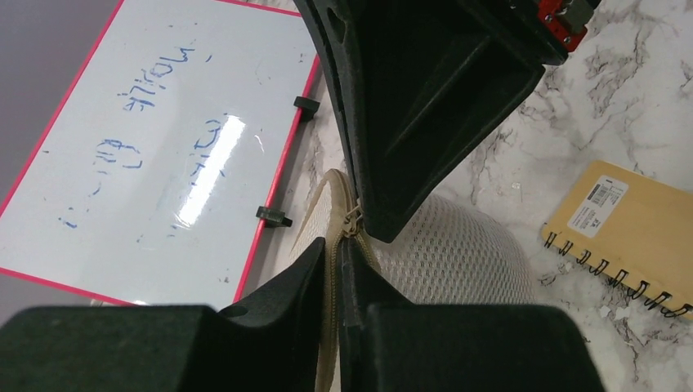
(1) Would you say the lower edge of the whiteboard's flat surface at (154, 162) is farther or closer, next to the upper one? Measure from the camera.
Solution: closer
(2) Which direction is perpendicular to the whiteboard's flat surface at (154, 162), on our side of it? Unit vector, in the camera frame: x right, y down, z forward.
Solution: x=0.00, y=-0.31, z=-0.95
